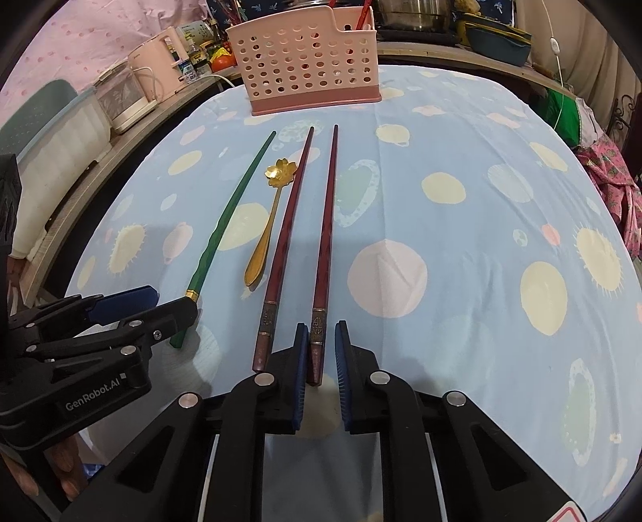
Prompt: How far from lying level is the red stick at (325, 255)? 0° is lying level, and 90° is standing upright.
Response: 0°.

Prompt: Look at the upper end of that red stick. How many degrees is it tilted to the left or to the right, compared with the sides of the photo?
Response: To the right by 5°.

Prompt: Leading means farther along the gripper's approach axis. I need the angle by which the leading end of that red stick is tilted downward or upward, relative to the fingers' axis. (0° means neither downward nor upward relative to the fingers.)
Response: Upward by 45°.

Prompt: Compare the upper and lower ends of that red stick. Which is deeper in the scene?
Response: The upper end.

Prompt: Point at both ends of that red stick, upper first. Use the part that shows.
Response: (336, 125) and (313, 385)

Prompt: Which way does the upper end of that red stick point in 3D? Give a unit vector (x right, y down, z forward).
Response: [0.08, -0.84, 0.54]

